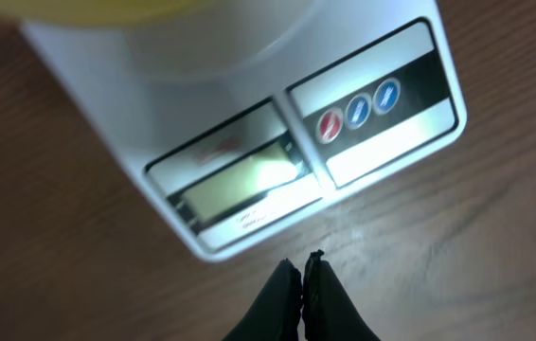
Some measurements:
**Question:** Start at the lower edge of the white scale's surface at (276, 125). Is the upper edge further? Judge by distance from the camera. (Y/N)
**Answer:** N

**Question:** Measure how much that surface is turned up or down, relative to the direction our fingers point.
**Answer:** up by 5 degrees

